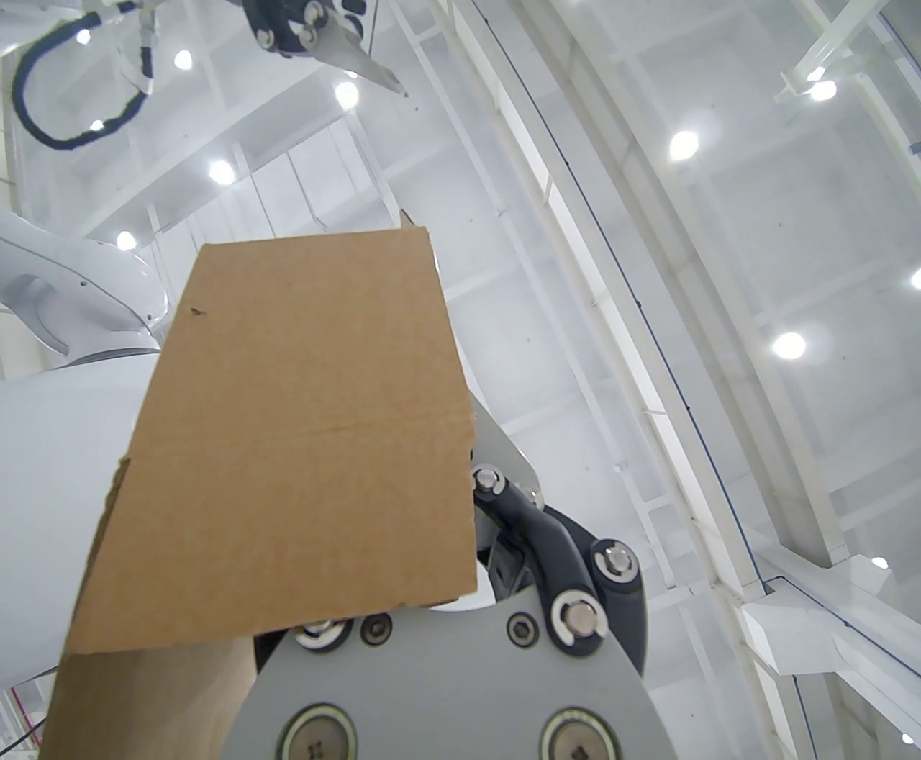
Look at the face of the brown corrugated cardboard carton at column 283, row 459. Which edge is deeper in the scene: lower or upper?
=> Upper
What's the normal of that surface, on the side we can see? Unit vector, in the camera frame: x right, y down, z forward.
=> [0.10, -0.53, -0.84]
